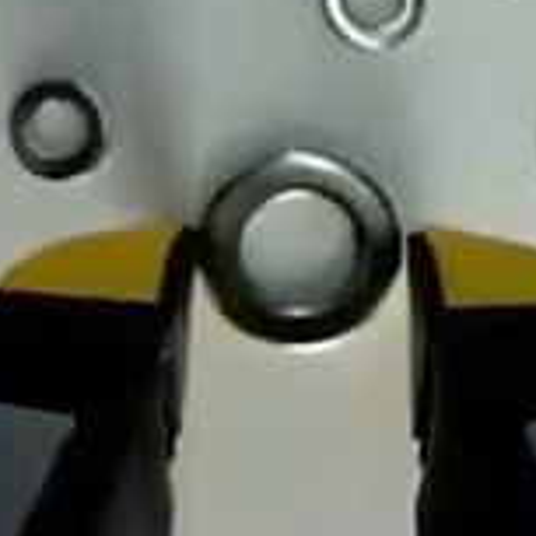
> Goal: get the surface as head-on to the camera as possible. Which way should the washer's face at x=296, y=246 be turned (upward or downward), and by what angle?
Turn it 5 deg upward.
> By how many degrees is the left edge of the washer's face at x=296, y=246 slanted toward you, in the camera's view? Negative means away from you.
2
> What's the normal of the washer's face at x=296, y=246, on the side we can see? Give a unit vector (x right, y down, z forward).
x=0.00, y=0.12, z=-0.99
